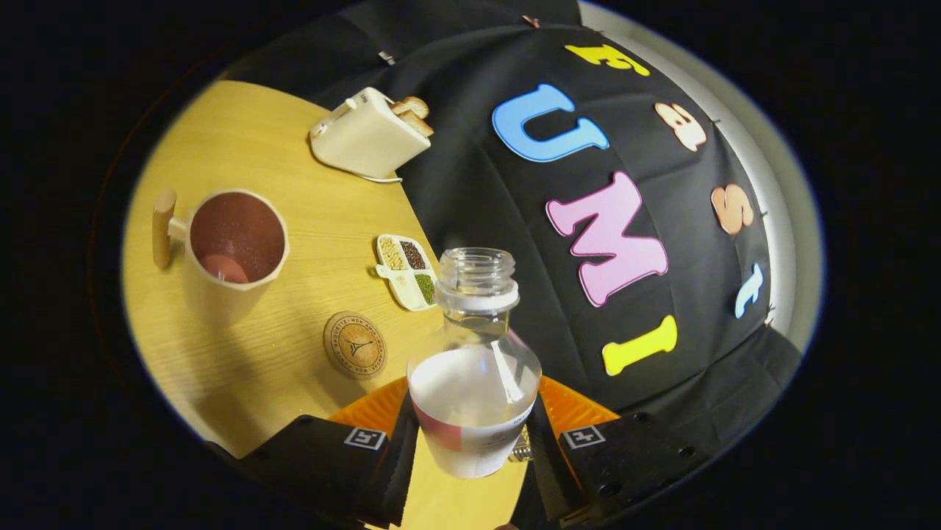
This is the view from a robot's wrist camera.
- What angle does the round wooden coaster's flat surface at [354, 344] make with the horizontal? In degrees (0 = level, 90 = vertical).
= 1°
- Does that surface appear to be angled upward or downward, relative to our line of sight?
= Upward
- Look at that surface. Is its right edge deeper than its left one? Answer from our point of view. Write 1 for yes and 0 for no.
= 1
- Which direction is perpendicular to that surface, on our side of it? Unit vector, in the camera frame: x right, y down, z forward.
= [0.82, -0.47, -0.32]
